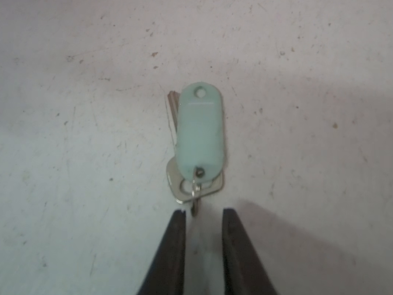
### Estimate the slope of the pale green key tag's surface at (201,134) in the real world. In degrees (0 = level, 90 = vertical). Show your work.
Normal (right, down, forward): (-0.11, -0.33, -0.94)
Up: (-0.13, -0.32, -0.94)
Result: 2°

